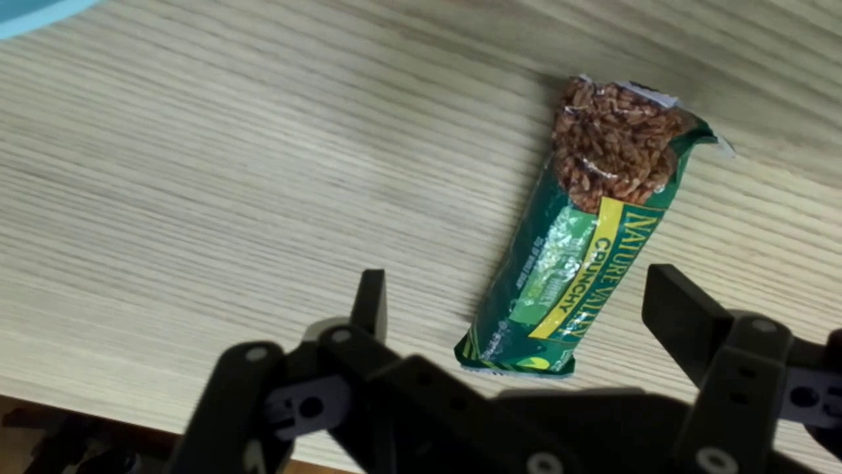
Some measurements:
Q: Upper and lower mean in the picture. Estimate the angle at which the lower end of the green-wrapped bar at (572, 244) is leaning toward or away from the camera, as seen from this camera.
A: 28 deg away from the camera.
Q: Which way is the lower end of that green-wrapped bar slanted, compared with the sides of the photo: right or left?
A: Left.
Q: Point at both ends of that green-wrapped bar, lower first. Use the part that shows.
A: (500, 387) and (651, 88)
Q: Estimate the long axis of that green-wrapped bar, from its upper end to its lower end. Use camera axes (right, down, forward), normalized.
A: [-0.25, 0.82, 0.51]
